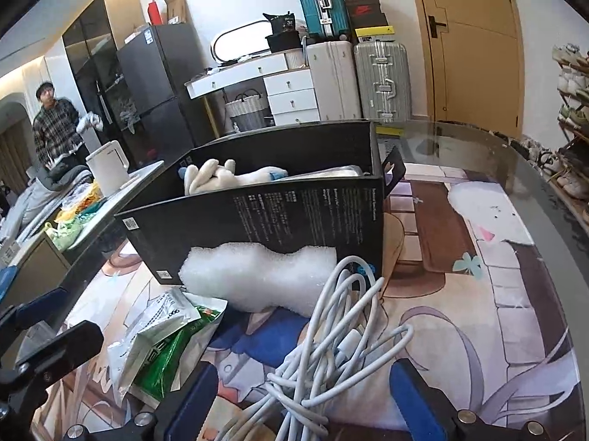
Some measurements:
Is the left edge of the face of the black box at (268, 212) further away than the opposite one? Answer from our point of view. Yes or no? yes
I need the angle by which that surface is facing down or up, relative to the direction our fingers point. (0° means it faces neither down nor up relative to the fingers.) 35° down
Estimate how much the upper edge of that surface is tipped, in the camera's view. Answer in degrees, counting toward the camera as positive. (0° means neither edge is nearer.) 33
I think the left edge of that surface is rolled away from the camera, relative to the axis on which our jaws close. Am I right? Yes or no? yes
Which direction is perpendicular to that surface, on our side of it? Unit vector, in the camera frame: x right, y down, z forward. [-0.23, 0.54, -0.81]
